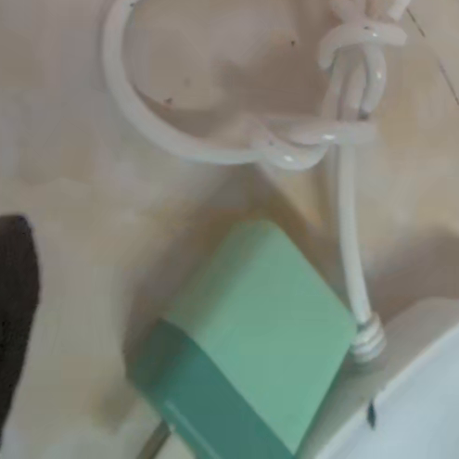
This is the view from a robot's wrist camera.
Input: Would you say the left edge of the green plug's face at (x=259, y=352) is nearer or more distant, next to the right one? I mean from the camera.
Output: nearer
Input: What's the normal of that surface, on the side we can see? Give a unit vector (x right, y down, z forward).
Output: [0.39, 0.05, -0.92]
